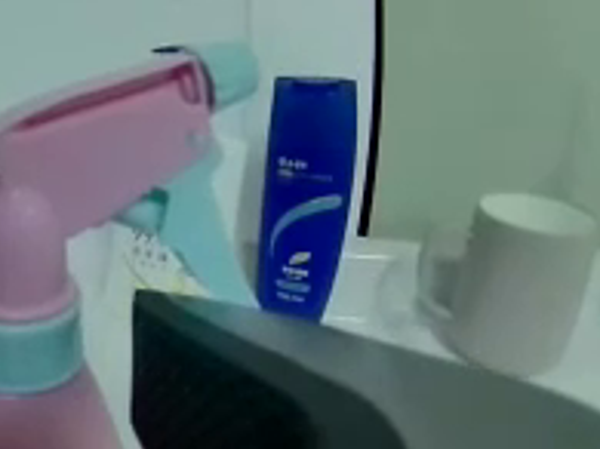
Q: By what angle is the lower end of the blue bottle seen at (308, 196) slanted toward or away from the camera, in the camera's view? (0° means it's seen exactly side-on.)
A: away from the camera by 19°
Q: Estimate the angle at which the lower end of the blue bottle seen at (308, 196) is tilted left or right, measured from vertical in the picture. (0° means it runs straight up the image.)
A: left by 7°
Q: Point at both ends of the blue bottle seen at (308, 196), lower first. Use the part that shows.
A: (288, 316) and (317, 77)
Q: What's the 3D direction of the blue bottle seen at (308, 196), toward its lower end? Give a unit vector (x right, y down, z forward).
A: x=-0.13, y=0.92, z=0.36
